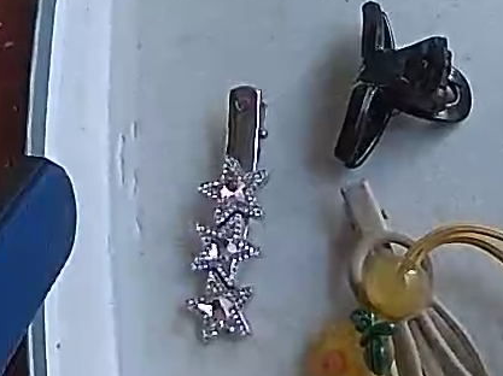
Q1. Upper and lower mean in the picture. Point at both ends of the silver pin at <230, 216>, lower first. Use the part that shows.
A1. <207, 343> and <255, 88>

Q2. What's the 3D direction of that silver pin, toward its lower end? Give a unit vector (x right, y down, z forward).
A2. (-0.19, 0.97, -0.17)

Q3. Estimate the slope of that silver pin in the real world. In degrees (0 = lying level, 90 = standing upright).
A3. 8 deg

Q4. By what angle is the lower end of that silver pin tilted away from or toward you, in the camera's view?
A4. 7 deg toward

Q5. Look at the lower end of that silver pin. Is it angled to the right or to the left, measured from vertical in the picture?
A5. left

